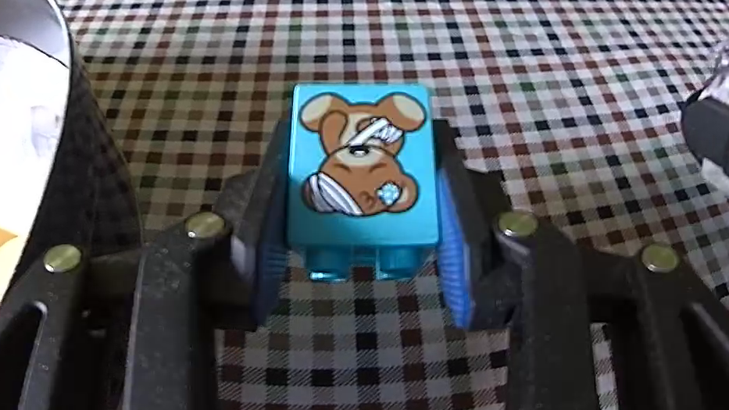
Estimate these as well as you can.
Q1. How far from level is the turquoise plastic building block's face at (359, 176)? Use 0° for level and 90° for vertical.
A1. 17 deg

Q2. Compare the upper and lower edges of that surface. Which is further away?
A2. Upper

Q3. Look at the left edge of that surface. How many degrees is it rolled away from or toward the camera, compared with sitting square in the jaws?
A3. 0 deg

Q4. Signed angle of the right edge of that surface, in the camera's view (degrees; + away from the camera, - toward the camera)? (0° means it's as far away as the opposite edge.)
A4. 1

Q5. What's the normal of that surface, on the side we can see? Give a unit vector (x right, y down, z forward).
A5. (0.02, -0.22, -0.98)

